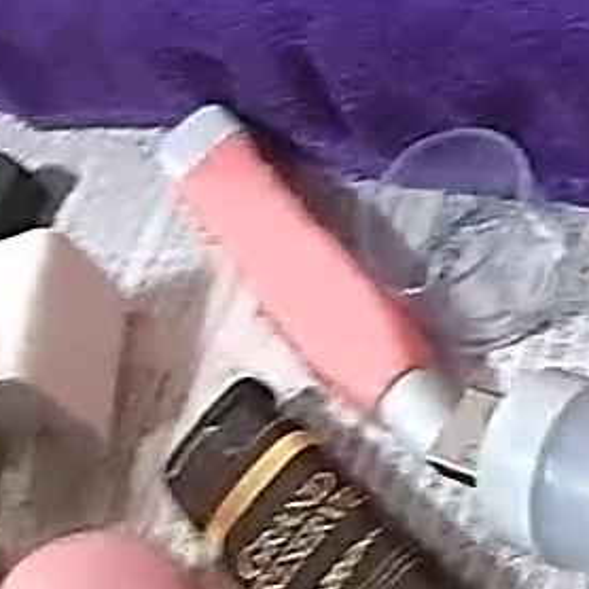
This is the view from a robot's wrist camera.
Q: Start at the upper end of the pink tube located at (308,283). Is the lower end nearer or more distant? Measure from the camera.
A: nearer
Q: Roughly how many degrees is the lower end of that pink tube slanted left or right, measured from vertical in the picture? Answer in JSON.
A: {"direction": "right", "degrees": 39}
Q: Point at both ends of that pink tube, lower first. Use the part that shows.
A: (441,438) and (182,122)
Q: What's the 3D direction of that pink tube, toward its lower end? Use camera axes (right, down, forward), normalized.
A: [0.46, 0.55, -0.70]
